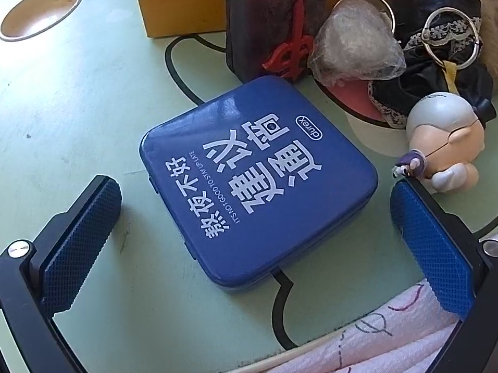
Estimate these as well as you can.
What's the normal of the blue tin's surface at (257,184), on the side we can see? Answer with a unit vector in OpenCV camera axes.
(-0.03, -0.41, -0.91)
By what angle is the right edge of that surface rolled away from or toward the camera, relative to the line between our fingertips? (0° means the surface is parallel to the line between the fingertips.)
Toward by 2 degrees
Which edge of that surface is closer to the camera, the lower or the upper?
Lower
